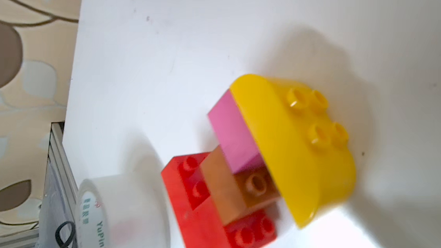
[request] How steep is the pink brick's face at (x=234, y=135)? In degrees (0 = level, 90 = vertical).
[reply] 3°.
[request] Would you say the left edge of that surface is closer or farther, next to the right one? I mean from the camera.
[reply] Farther.
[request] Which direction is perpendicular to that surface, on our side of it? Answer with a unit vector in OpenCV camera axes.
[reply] x=-0.69, y=0.07, z=-0.72
